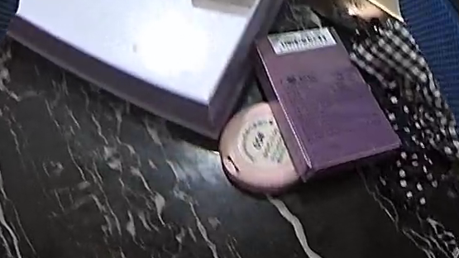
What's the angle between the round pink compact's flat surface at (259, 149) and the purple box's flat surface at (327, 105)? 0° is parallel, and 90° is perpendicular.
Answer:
22 deg.
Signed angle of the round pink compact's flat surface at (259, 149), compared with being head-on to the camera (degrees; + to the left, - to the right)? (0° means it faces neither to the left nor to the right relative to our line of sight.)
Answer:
0
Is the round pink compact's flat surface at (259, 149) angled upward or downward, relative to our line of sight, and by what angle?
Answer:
Upward by 11 deg.
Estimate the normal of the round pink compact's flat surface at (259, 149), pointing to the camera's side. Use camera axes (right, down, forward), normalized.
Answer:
x=-0.05, y=-0.24, z=-0.97
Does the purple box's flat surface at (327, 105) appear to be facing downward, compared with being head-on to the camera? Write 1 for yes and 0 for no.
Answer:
0
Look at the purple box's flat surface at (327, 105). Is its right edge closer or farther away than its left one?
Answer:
Farther away.
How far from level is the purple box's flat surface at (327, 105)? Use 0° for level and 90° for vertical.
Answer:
21 deg.
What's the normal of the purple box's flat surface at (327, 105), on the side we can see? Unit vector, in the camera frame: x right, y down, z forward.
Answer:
x=0.11, y=-0.55, z=-0.83
